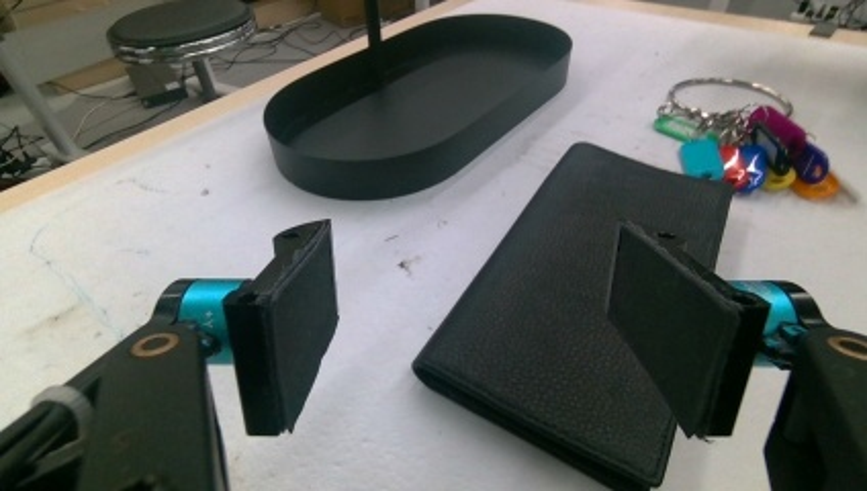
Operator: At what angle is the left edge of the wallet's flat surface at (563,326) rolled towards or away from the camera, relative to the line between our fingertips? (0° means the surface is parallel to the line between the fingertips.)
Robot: 2° away.
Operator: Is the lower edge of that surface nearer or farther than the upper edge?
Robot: Nearer.
